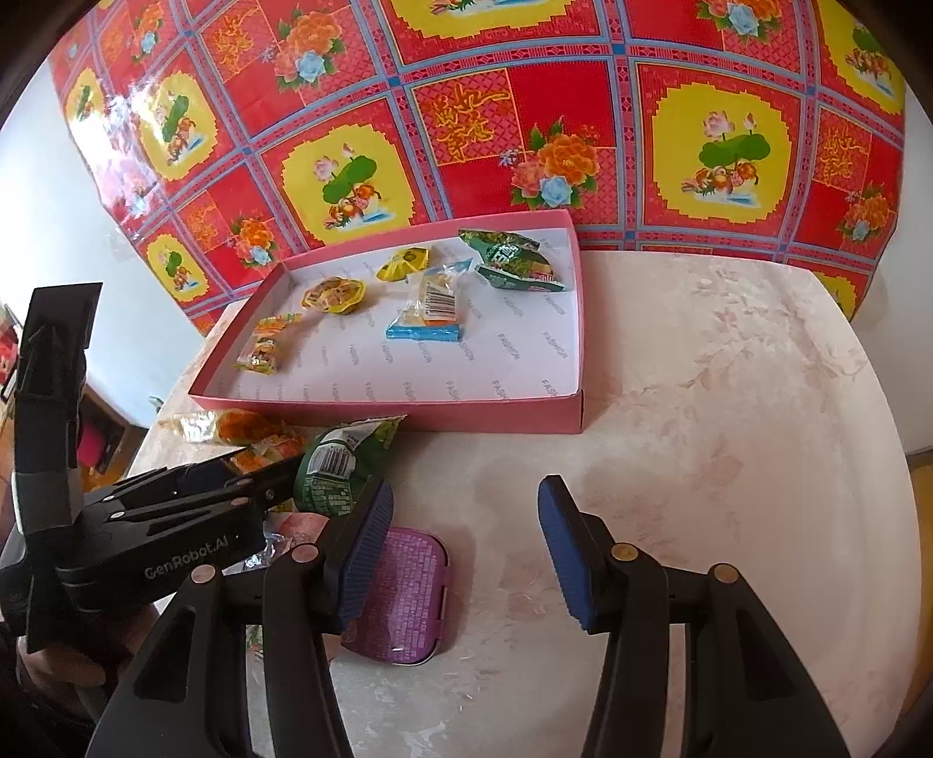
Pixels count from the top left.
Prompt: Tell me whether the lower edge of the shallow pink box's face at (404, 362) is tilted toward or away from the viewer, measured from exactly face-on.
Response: Toward

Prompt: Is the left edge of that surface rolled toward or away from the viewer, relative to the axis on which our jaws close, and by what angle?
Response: Away by 14°

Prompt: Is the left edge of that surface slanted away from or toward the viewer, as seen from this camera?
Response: Away

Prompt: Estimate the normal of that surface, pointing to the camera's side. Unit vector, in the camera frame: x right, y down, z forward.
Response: [-0.24, -0.60, -0.76]

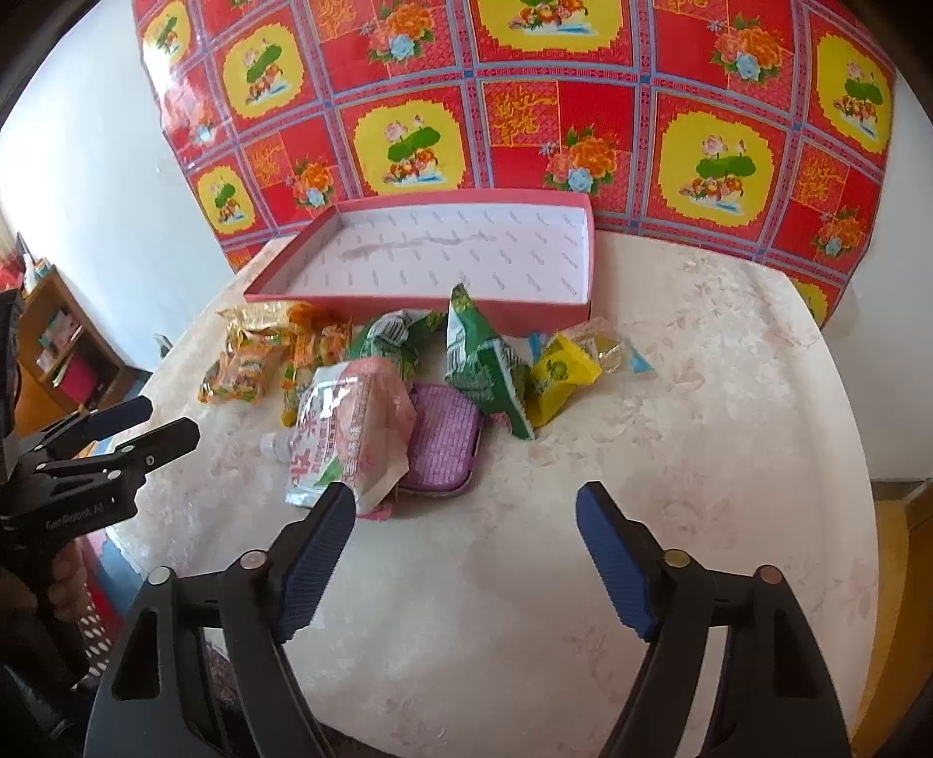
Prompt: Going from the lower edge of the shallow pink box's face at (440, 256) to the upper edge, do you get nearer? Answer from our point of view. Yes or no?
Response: No

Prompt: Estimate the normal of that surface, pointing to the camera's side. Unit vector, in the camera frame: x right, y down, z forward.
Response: [-0.13, -0.61, -0.78]

